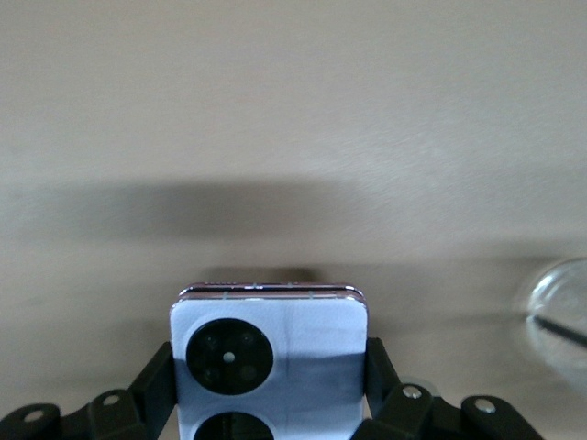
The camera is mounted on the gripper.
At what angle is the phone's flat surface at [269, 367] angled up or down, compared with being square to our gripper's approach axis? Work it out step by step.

Normal (right, down, forward): x=0.04, y=0.16, z=-0.99
Fingers: x=0.00, y=-0.11, z=0.99
Result: down by 3 deg

